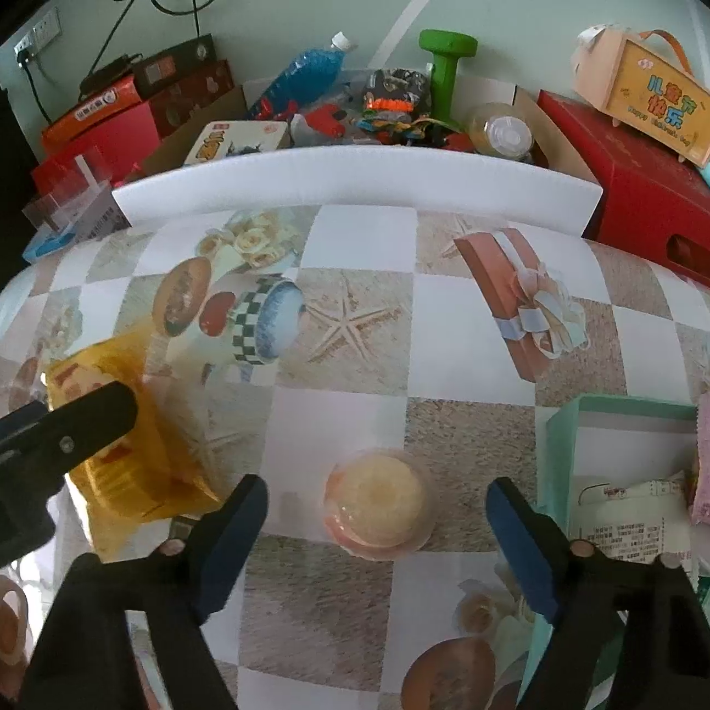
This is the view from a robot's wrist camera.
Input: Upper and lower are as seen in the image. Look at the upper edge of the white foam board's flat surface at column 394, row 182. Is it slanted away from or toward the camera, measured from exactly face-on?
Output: Toward
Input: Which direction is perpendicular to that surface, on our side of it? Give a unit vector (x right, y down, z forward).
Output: x=-0.13, y=0.70, z=-0.70
